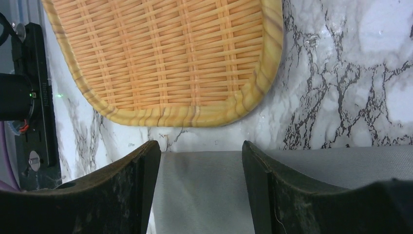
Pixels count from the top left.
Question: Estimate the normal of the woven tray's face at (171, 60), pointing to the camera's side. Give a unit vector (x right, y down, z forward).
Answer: [-0.42, 0.19, -0.89]

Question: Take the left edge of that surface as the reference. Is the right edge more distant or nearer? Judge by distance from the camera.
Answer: nearer

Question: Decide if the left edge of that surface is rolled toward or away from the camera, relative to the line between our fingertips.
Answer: away

